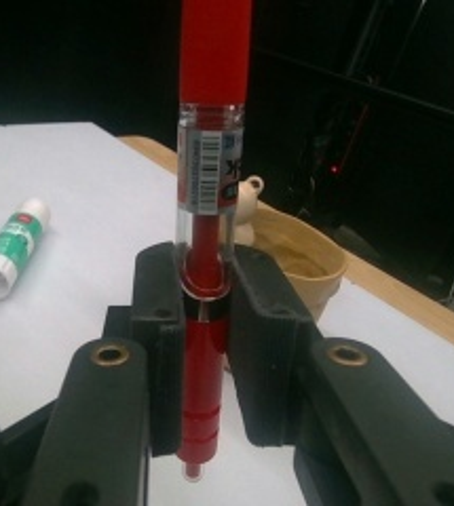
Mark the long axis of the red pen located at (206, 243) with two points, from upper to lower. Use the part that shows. (211, 0) and (200, 480)
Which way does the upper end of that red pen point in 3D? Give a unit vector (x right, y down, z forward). [0.04, -0.89, -0.45]
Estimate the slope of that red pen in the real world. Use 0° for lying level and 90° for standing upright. 75°.
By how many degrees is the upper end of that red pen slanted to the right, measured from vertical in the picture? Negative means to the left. 1
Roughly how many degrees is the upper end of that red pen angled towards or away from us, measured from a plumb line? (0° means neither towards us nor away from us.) 1° away from us.
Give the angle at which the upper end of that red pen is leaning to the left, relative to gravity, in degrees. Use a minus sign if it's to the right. 15
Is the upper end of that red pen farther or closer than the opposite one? Closer.
